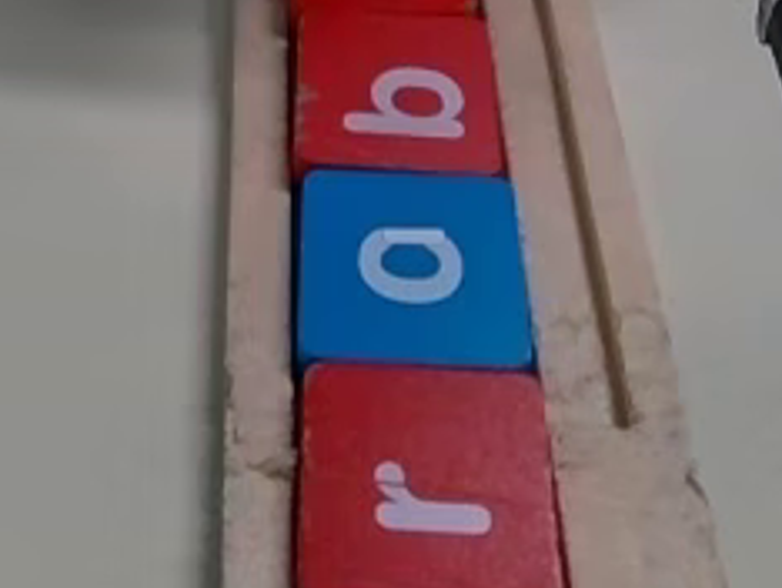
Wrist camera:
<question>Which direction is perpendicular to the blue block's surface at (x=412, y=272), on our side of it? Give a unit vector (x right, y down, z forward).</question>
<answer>(0.10, -0.52, -0.85)</answer>
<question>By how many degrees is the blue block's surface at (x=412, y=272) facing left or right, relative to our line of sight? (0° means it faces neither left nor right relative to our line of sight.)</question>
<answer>8° right</answer>
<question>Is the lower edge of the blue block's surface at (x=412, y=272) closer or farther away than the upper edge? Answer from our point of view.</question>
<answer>Closer</answer>
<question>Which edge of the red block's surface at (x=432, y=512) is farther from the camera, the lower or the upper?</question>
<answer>The upper edge</answer>
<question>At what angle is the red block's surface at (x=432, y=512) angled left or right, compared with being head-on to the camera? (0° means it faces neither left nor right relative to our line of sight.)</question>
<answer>8° right</answer>
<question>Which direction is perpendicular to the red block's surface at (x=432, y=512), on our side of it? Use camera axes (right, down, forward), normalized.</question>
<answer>(0.10, -0.51, -0.86)</answer>
